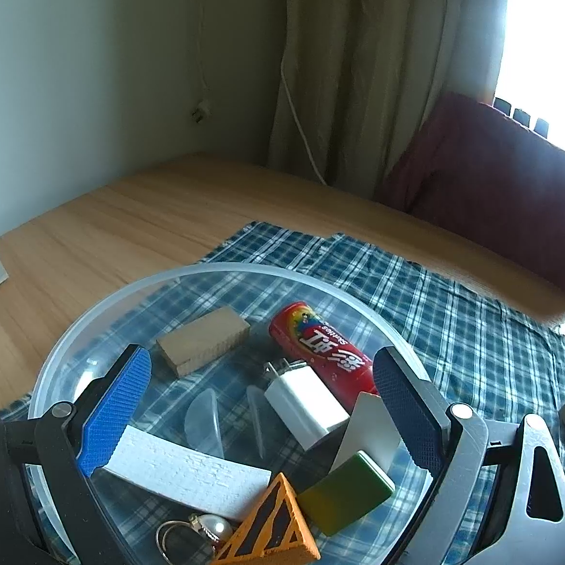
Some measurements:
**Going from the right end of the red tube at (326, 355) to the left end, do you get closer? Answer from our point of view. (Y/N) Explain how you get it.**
Ends: left (279, 311); right (374, 399)
Axis, right to left (right, down, forward): [-0.62, -0.52, 0.59]
Result: N

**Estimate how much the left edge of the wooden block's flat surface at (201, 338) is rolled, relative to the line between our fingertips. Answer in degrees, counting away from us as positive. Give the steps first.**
Normal (right, down, forward): [0.16, -0.74, -0.65]
Line between the fingertips: [1.00, 0.00, 0.09]
Result: -6

